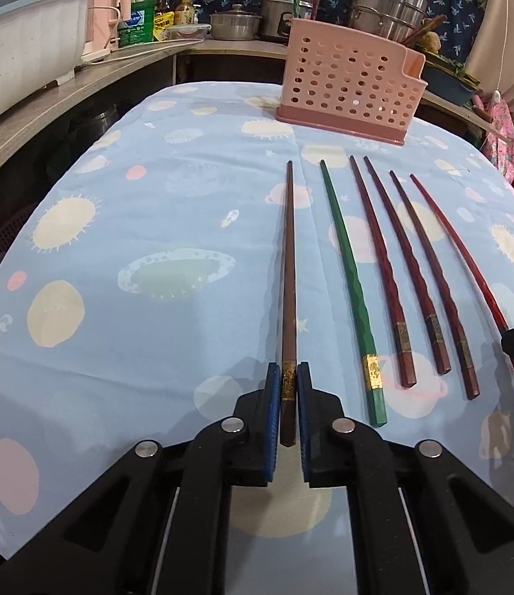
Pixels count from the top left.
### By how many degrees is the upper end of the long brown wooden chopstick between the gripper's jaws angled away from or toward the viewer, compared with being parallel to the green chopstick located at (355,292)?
away by 6 degrees

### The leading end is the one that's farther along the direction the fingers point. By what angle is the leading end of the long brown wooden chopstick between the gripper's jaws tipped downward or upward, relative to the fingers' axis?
up by 36 degrees

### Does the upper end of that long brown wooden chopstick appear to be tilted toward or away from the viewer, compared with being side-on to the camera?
away

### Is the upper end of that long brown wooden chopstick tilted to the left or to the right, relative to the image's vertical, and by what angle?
0 degrees

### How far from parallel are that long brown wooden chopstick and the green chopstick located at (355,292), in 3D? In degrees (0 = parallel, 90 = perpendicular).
7 degrees

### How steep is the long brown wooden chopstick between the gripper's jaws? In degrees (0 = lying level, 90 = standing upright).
5 degrees

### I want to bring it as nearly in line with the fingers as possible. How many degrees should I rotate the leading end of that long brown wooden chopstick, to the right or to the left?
0 degrees

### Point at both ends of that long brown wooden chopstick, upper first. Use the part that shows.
(289,161) and (288,446)

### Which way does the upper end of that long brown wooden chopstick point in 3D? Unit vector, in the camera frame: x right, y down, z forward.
[0.07, -0.79, 0.62]

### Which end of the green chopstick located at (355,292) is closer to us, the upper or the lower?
lower

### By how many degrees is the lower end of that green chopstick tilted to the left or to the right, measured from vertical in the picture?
right by 12 degrees

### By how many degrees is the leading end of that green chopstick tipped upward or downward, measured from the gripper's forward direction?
up by 42 degrees

